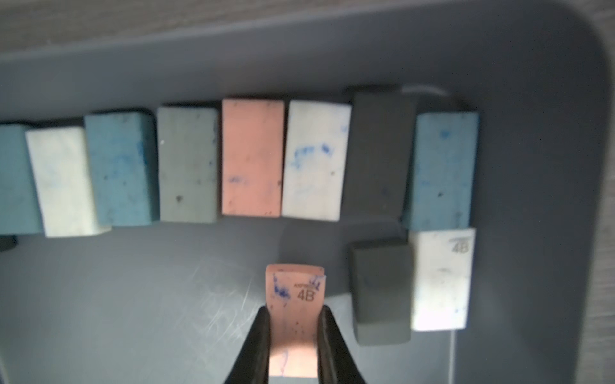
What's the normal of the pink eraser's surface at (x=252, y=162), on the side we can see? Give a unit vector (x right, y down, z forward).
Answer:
[0.05, 0.14, -0.99]
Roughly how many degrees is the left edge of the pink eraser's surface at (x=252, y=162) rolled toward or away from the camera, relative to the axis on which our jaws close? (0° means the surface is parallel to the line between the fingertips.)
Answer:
1 degree toward the camera
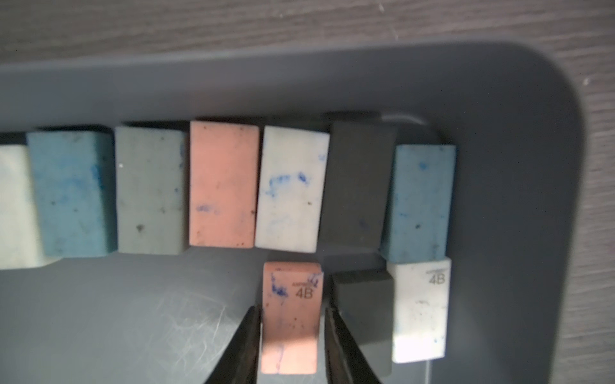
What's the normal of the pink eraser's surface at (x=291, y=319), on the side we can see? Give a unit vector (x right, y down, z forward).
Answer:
[0.14, 0.02, -0.99]
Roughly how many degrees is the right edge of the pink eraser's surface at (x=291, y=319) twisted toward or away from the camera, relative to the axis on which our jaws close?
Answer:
6 degrees away from the camera
